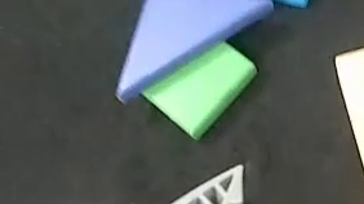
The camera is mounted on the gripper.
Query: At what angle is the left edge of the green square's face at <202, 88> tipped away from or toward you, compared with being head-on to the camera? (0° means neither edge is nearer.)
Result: Away by 15°
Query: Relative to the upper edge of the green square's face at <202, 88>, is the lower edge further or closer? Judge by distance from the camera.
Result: Closer
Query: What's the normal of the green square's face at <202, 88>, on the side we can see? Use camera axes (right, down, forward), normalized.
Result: x=-0.27, y=-0.27, z=-0.92
